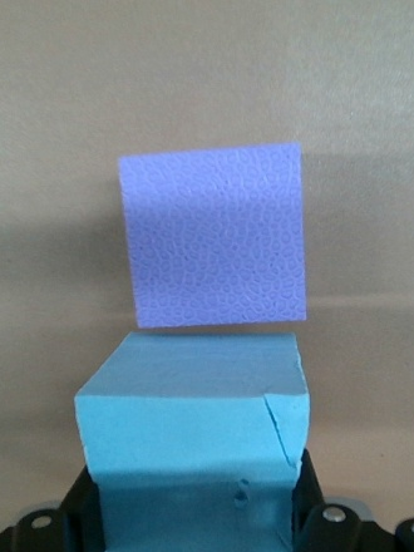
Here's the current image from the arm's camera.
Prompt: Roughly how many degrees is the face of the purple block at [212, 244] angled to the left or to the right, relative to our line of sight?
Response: left by 7°

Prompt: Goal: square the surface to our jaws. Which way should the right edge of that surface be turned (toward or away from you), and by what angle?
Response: turn it away from me by 5°

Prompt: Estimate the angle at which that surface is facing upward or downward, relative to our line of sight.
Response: down by 6°

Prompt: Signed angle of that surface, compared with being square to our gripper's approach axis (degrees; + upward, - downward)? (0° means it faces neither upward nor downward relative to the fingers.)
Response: -6

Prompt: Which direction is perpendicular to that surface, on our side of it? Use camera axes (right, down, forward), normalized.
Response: [-0.13, 0.17, -0.98]

